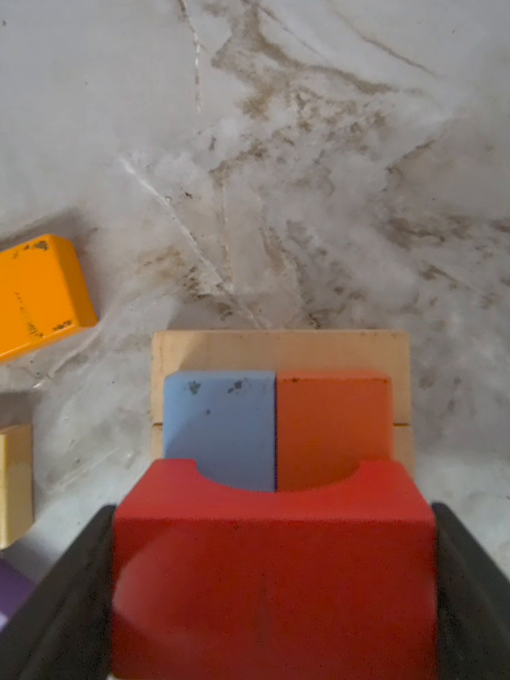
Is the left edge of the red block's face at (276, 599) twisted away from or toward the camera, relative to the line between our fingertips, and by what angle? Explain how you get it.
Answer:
Normal (right, down, forward): x=-0.03, y=-0.07, z=-1.00
Line between the fingertips: x=1.00, y=0.00, z=-0.03
Result: 0°
